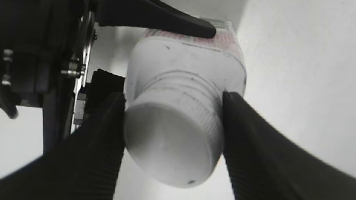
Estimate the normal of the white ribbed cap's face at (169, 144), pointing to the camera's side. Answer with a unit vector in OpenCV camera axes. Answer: [-0.26, 0.42, -0.87]
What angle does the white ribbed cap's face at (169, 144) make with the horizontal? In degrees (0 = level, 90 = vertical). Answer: 9°.
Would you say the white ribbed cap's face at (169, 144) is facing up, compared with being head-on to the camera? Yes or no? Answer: No.
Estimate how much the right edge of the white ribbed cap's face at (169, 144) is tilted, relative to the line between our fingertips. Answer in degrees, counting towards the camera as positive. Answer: 17
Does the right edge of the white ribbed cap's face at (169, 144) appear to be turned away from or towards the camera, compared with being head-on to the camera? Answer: Towards.
